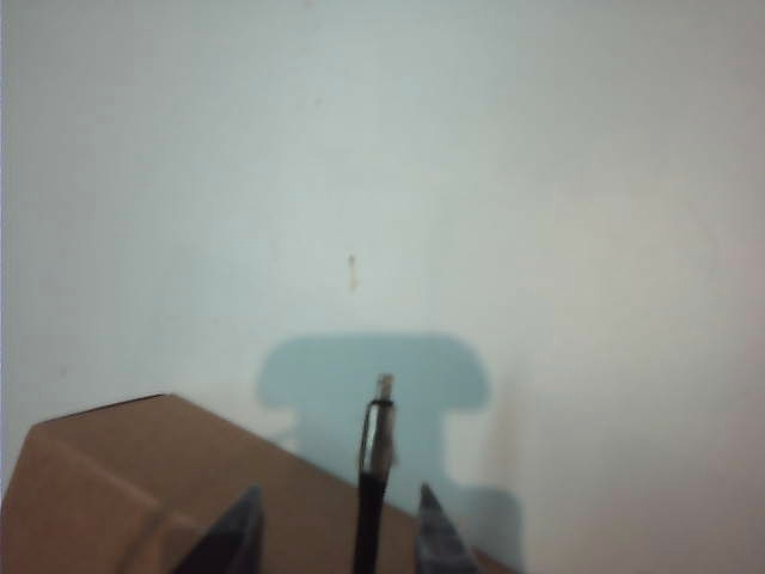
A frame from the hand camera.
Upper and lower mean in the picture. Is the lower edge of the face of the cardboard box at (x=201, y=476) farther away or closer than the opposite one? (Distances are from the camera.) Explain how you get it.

Normal (right, down, forward): [0.36, -0.93, -0.07]
Result: Closer.

